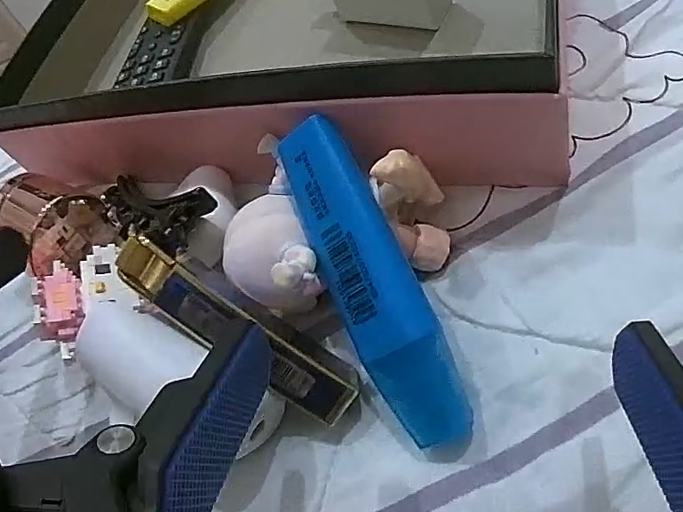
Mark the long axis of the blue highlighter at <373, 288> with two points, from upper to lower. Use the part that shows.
<300, 119> and <453, 453>
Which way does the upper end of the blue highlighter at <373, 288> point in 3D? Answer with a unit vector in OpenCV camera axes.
(-0.39, -0.89, 0.24)
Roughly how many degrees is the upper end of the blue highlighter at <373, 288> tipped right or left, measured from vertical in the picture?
left by 25°
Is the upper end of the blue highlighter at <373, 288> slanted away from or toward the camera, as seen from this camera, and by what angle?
away from the camera by 11°
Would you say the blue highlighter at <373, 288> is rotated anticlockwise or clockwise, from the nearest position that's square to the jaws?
anticlockwise
